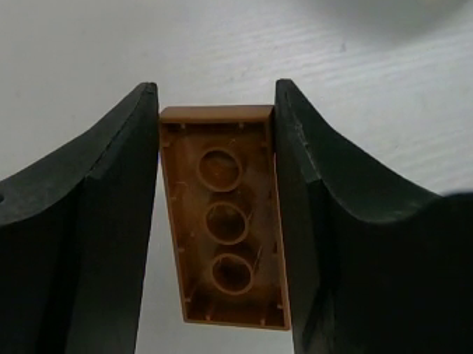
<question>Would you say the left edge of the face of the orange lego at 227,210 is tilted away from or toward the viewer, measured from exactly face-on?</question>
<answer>Away.</answer>
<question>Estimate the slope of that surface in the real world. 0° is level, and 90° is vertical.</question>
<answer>32 deg.</answer>
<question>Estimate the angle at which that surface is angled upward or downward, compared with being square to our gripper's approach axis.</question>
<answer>33 deg up.</answer>
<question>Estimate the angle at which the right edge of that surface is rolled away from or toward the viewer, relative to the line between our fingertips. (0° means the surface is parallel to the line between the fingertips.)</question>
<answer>12 deg toward.</answer>
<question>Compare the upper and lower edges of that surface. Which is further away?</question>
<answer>Lower.</answer>
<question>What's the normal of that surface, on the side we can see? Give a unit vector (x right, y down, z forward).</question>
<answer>x=-0.21, y=0.53, z=-0.82</answer>
